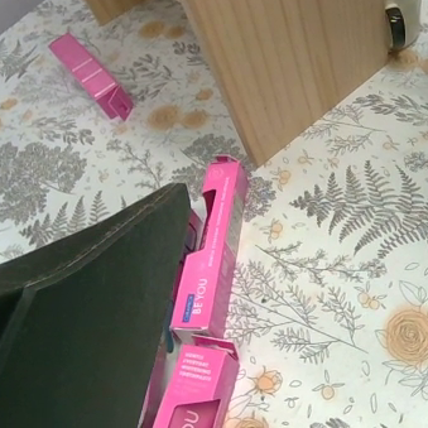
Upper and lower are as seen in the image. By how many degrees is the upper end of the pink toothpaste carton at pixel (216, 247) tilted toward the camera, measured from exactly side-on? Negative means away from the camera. -25
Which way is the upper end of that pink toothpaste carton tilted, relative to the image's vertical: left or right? Right
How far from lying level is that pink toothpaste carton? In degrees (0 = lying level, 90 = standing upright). 1°
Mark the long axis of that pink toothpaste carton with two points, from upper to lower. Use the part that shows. (234, 158) and (196, 344)
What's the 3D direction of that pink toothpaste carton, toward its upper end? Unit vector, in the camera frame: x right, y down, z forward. [0.17, -0.87, 0.46]
